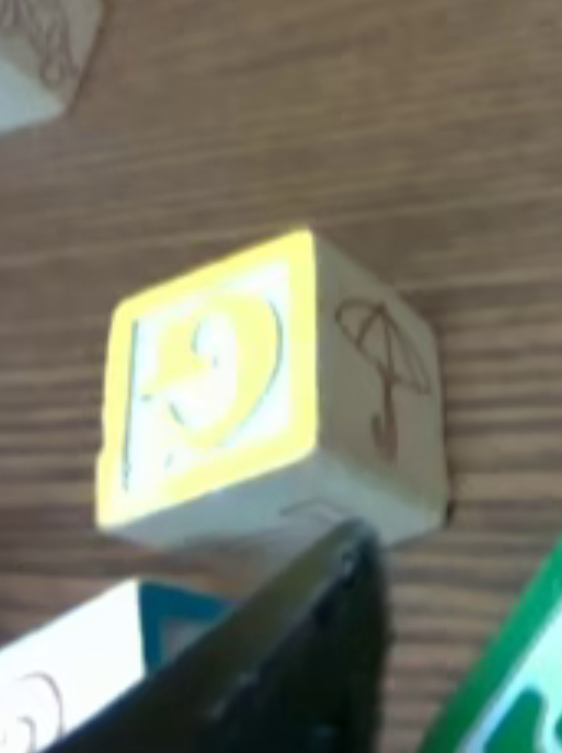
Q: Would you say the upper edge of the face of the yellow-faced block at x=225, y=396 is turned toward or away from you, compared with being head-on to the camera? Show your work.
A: Normal (right, down, forward): [-0.59, -0.35, -0.73]
Result: away
